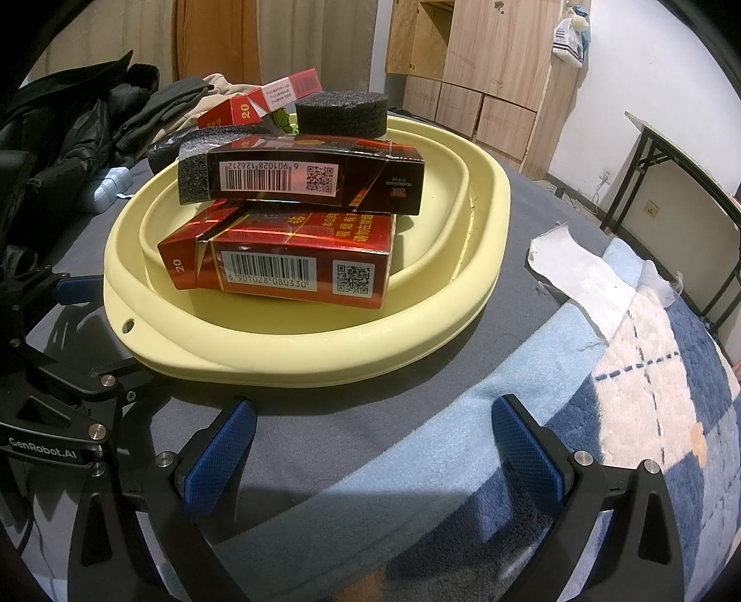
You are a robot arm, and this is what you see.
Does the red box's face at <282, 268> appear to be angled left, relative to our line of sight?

yes

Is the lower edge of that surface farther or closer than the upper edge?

farther

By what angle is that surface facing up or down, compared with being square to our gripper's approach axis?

down by 23°

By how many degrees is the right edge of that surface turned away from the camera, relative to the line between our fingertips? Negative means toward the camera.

-6

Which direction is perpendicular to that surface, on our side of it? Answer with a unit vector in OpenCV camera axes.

x=-0.10, y=0.56, z=-0.82

